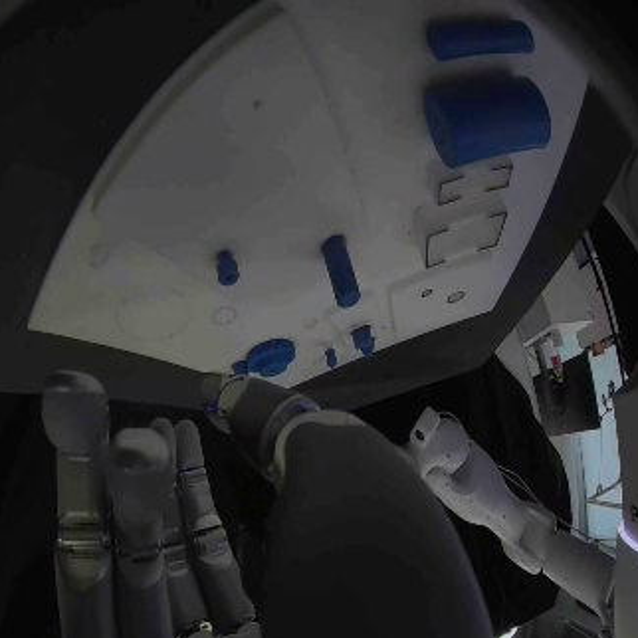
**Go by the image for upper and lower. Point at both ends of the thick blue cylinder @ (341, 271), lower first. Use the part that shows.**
(350, 306) and (330, 237)

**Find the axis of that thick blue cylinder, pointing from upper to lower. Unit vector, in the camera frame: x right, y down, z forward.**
x=0.26, y=0.90, z=-0.36

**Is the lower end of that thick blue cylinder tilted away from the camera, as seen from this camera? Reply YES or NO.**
NO

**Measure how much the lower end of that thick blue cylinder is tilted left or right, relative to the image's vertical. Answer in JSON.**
{"direction": "right", "degrees": 16}

